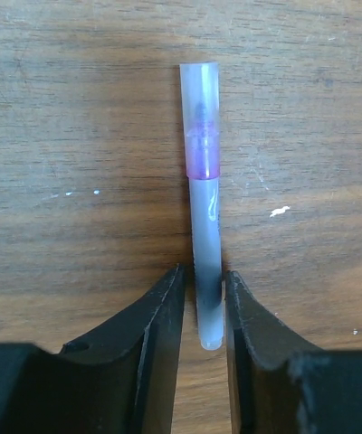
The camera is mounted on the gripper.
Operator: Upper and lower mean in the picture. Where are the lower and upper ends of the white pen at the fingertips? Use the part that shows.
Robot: (211,349) and (199,63)
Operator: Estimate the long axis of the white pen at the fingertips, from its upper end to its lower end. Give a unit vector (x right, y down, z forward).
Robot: [0.07, 0.91, 0.40]
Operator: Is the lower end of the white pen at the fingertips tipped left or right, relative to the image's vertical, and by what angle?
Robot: 2 degrees right.
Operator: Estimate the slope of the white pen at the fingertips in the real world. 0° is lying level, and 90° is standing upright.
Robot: 1 degree.
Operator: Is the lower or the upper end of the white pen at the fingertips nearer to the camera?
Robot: Upper.
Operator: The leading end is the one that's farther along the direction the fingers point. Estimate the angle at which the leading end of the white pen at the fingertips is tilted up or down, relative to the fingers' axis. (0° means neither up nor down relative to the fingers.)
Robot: 66 degrees up.
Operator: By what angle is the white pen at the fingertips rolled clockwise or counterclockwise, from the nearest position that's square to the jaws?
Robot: 2 degrees counterclockwise.
